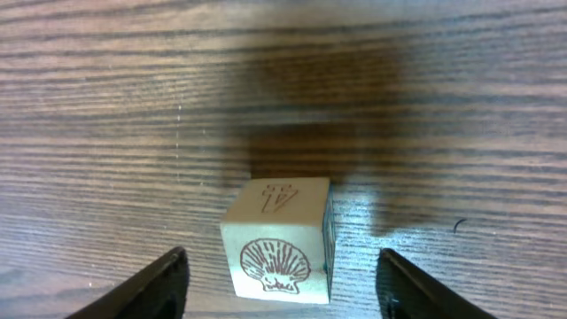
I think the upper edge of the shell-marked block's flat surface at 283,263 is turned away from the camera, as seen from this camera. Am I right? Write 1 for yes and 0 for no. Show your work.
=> Normal (right, down, forward): [-0.20, 0.37, -0.91]
Result: 0
